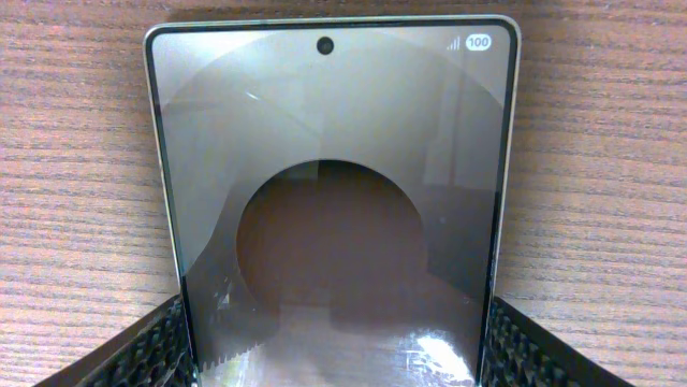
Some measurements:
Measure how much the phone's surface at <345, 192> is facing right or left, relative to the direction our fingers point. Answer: left by 1°
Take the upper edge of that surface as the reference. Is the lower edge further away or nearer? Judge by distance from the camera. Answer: further away
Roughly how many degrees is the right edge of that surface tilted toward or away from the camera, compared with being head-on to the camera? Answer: toward the camera by 1°
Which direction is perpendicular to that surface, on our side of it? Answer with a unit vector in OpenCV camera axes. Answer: (-0.02, 0.26, -0.97)
